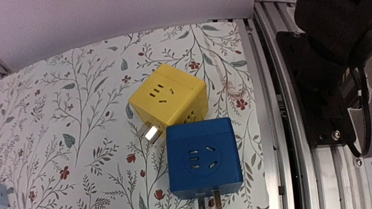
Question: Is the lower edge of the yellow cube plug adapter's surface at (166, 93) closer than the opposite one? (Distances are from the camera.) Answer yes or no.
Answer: Yes.

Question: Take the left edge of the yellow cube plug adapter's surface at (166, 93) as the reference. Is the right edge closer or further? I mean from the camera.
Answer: Closer.

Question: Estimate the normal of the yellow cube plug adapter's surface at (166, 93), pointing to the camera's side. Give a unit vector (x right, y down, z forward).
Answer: x=-0.15, y=-0.54, z=-0.83

